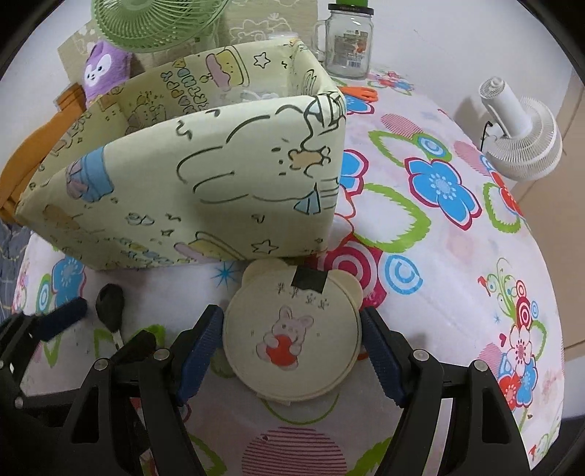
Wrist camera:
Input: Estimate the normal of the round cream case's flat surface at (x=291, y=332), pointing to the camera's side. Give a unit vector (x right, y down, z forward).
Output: (-0.04, -0.52, -0.85)
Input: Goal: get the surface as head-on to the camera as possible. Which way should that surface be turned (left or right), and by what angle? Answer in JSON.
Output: {"turn": "right", "degrees": 2}
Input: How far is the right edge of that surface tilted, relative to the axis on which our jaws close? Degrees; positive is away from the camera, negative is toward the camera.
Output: -3
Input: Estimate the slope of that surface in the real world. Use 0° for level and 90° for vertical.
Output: 1 degree
